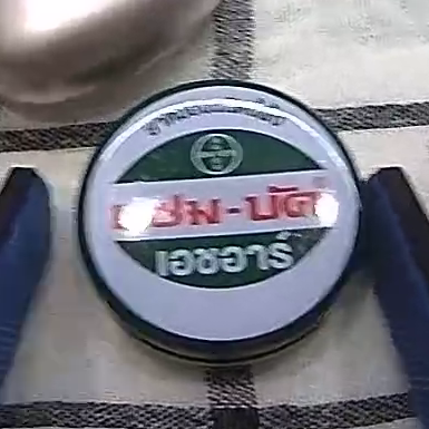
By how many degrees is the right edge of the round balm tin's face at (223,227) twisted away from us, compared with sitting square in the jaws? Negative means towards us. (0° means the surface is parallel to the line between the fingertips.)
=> -3
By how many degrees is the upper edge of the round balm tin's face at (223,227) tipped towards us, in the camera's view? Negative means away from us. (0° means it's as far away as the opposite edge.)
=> -13
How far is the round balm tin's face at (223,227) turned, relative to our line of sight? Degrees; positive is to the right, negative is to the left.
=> -1
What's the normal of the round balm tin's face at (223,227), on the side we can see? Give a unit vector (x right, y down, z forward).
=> (-0.02, -0.25, -0.97)
